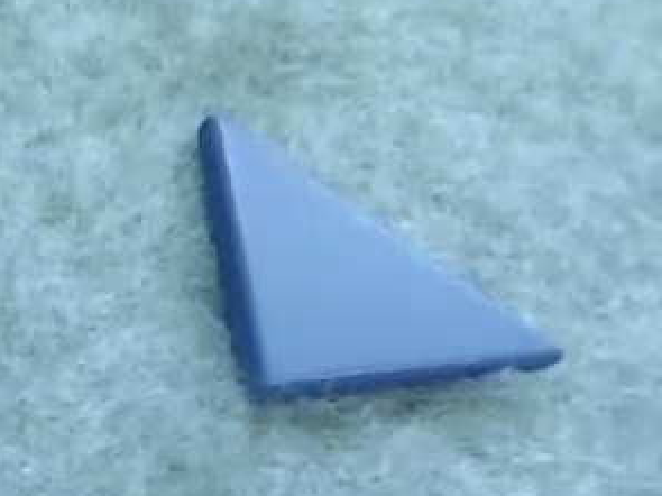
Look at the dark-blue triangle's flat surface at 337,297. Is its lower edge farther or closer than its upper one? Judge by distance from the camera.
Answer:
Closer
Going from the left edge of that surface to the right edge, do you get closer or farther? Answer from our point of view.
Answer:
Farther
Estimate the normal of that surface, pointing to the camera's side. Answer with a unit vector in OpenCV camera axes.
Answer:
[0.33, -0.40, -0.85]
